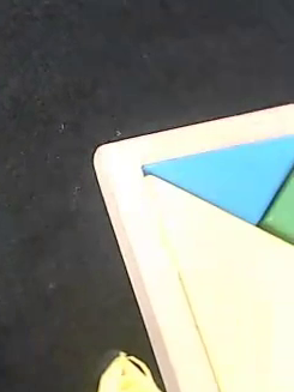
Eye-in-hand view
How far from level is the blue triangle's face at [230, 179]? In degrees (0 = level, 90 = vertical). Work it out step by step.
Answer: Normal (right, down, forward): (0.26, -0.40, -0.88)
Up: (0.28, -0.38, -0.88)
Result: 1 deg
